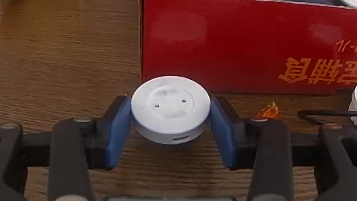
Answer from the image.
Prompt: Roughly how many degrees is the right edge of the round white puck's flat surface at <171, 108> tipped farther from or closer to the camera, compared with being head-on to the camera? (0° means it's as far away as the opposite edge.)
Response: 1 degree farther from the camera

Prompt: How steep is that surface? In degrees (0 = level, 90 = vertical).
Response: 9 degrees

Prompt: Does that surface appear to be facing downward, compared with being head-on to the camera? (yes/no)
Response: no

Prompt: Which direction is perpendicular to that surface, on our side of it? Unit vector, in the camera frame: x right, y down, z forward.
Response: [0.03, -0.61, -0.79]

